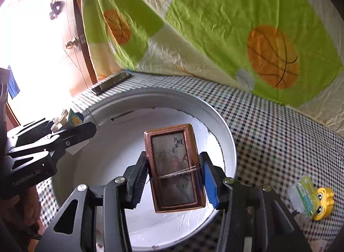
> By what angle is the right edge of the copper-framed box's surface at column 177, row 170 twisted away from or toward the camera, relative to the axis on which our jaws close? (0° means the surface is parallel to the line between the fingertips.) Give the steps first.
Normal (right, down, forward): x=-0.13, y=-0.30, z=-0.94
Line between the fingertips: x=1.00, y=0.00, z=-0.01
Result: 7 deg toward
